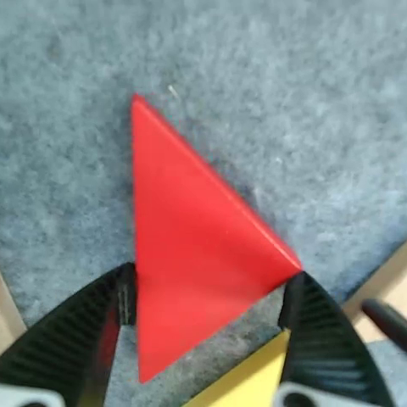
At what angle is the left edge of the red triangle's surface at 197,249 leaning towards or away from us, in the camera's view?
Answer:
1 degree towards
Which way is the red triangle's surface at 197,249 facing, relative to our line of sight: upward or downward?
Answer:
down
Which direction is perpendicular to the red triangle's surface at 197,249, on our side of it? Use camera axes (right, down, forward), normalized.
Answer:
[0.04, 0.43, -0.90]
